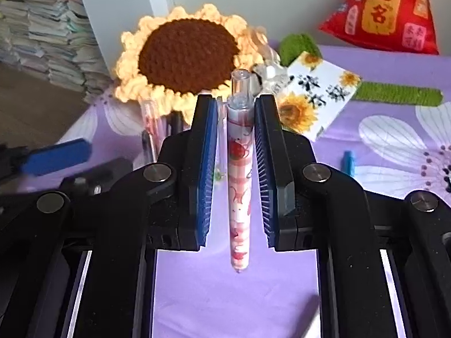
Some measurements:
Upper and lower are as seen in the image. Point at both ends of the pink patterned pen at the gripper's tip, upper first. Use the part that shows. (241, 68) and (240, 271)
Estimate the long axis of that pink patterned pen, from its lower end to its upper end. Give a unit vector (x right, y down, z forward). (-0.02, -0.64, -0.77)
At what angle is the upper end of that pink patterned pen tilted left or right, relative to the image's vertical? 0 degrees
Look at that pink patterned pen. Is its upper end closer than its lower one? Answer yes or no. yes
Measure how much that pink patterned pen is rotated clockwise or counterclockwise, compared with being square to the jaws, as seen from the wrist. counterclockwise by 1 degree
